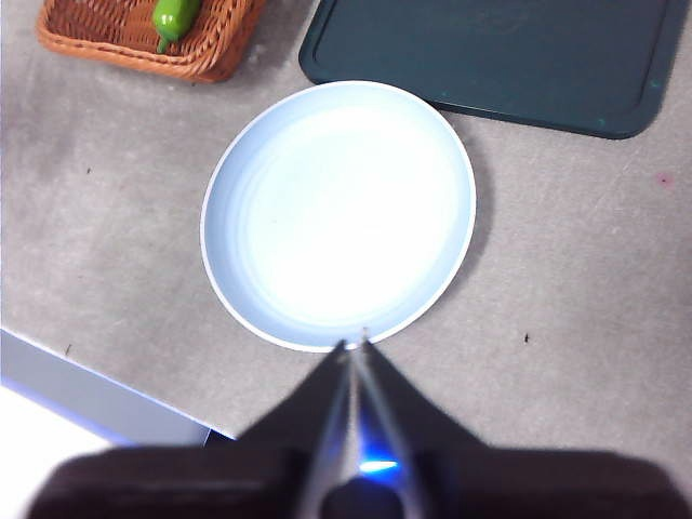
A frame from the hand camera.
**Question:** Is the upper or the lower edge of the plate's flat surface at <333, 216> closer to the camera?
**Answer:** The lower edge

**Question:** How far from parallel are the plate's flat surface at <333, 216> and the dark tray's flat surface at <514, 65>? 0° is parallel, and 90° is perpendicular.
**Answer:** 1 degree

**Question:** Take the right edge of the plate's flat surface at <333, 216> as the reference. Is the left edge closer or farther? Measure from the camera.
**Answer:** Farther

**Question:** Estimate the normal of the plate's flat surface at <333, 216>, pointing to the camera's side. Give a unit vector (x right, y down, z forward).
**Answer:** x=-0.27, y=-0.26, z=-0.93

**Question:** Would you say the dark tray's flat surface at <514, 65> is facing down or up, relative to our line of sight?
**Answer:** Up

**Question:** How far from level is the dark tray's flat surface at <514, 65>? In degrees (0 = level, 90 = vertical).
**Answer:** 1 degree

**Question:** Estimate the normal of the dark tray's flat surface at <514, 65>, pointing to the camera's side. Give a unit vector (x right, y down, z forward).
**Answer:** x=-0.27, y=-0.27, z=-0.92

